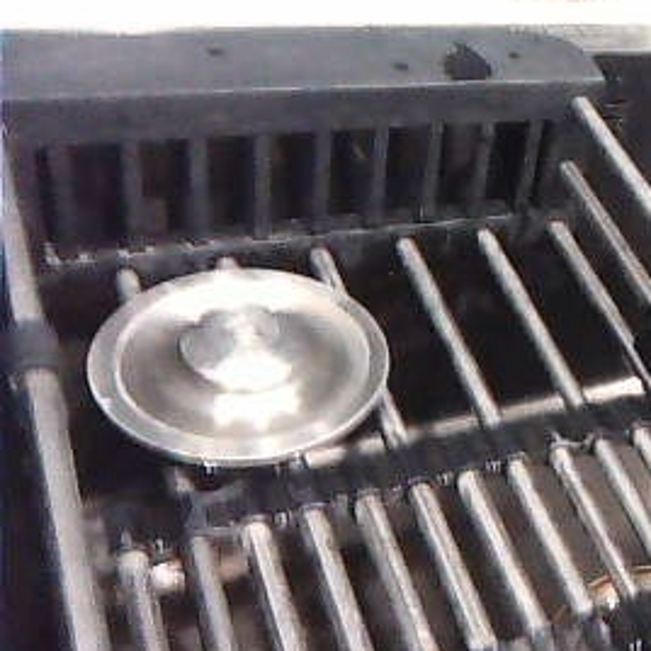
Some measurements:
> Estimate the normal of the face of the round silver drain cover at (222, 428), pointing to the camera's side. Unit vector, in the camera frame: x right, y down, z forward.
[0.04, -0.70, -0.71]
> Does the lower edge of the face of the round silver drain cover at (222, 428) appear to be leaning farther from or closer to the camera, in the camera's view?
closer
